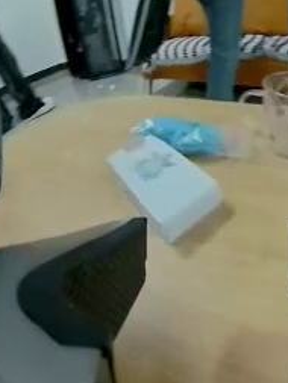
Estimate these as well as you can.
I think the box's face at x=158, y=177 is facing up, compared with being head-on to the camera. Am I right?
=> yes
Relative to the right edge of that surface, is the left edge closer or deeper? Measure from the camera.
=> deeper
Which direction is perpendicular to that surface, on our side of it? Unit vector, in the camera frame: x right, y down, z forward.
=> x=-0.25, y=-0.65, z=-0.72
